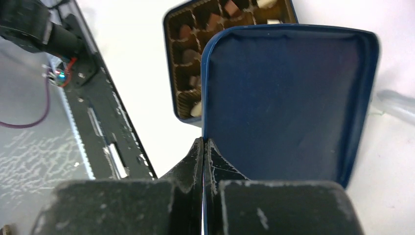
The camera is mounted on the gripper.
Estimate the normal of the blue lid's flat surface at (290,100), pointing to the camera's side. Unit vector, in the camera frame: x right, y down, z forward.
(0.26, 0.25, -0.93)
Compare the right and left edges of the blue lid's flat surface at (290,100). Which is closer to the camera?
the left edge
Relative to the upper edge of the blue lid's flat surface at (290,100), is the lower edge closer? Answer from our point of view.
no
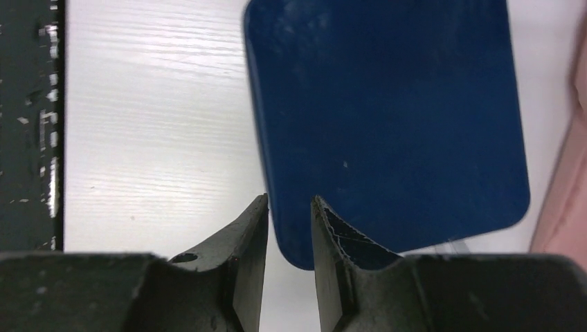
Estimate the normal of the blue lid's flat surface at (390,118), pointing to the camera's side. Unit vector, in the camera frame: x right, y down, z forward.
(0.12, 0.04, -0.99)
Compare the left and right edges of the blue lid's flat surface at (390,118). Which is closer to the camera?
the left edge
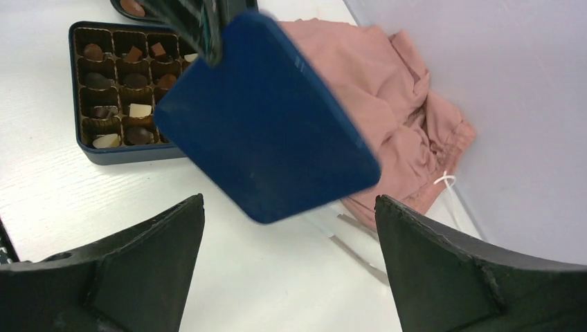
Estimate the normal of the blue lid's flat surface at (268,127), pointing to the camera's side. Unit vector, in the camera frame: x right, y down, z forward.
(-0.27, 0.59, -0.76)
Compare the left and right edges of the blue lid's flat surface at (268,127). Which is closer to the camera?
the right edge
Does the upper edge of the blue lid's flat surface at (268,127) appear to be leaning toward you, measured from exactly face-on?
yes
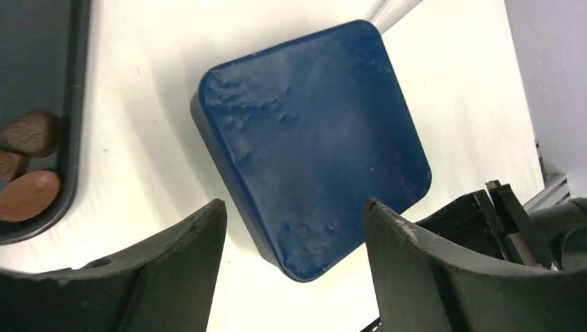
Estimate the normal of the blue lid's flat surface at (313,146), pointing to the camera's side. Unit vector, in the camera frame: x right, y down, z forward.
(0.44, -0.05, -0.90)
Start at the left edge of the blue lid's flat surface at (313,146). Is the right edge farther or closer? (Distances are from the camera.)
farther
